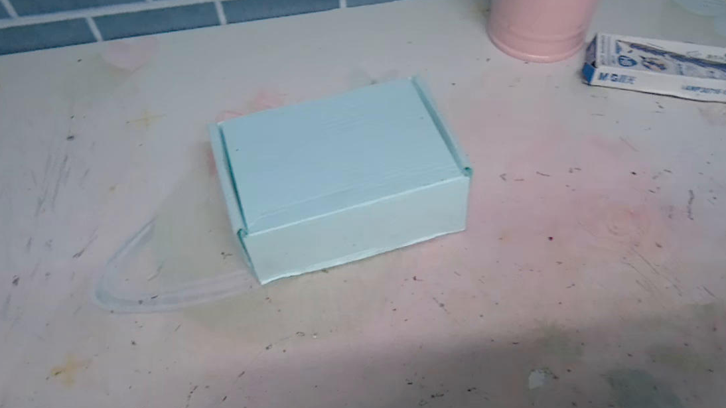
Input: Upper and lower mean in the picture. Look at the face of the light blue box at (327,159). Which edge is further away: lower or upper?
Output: the upper edge
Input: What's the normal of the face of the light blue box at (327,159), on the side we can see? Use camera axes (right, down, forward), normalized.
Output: x=-0.05, y=-0.70, z=-0.71
